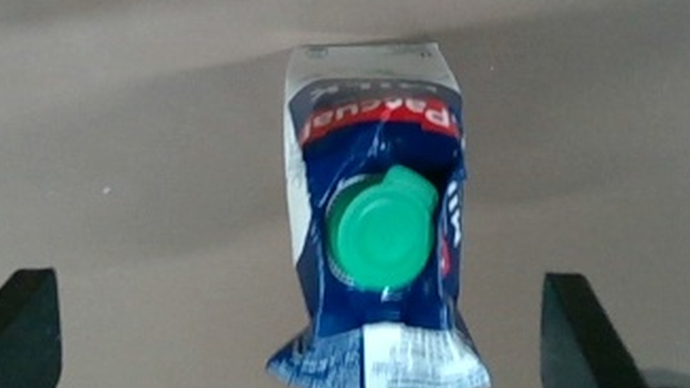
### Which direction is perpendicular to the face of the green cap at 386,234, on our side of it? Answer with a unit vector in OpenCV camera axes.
[0.21, 0.20, -0.96]

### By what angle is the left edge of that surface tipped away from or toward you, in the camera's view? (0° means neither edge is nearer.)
Toward me by 16 degrees.

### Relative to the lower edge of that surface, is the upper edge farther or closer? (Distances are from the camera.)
Closer.

